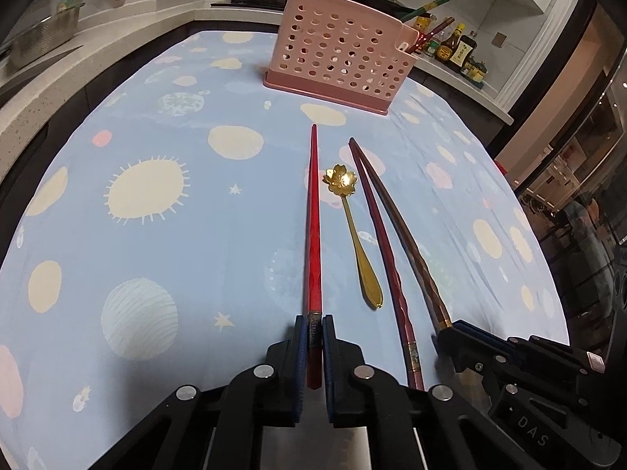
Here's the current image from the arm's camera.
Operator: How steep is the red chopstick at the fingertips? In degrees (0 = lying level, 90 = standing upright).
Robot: 3 degrees.
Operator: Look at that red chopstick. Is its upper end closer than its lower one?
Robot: Nope.
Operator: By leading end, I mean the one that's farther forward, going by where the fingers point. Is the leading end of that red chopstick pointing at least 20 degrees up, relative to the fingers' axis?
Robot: Yep.
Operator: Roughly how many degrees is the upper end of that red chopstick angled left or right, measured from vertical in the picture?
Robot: 0 degrees.
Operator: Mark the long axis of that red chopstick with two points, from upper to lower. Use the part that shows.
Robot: (313,124) and (314,389)
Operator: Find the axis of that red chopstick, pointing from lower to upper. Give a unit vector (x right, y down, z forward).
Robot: (0.00, -0.79, 0.62)
